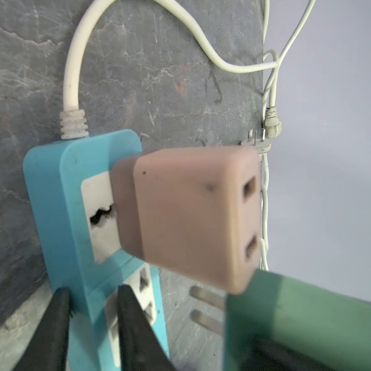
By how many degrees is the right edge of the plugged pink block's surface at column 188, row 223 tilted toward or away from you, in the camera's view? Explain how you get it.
Normal (right, down, forward): [-0.42, 0.29, -0.86]
Result: 28 degrees toward.
